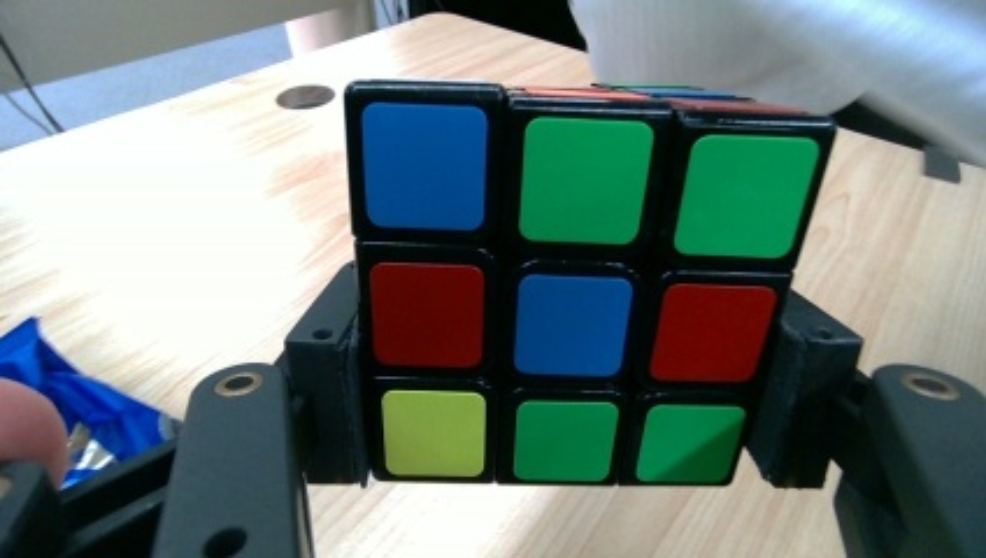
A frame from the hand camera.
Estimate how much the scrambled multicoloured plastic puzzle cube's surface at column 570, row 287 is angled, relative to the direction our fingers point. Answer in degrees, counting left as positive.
0
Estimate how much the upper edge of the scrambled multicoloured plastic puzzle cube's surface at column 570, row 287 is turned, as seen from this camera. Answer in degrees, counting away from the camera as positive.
-20
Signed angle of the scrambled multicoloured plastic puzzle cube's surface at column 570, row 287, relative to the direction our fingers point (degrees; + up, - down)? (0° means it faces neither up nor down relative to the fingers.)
-1
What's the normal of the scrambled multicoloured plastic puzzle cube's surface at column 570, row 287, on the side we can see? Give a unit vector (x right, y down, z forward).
(0.00, 0.32, -0.95)
